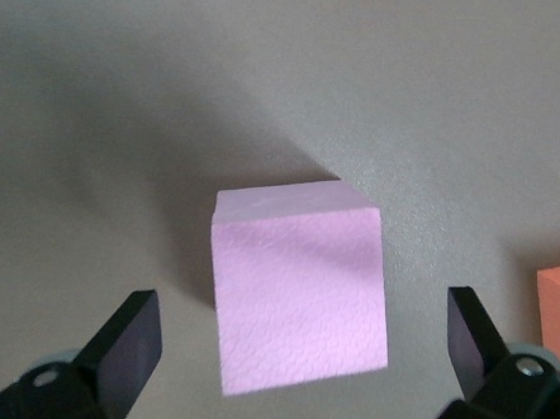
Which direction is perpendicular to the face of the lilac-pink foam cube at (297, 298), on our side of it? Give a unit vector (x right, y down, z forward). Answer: [0.11, 0.19, -0.98]
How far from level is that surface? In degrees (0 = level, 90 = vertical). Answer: 1°
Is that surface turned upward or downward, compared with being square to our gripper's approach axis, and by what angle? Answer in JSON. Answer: {"direction": "up", "degrees": 6}
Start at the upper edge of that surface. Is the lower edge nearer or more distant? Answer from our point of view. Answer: more distant
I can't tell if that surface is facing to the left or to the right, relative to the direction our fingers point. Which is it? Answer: right
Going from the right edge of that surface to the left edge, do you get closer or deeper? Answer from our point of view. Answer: closer
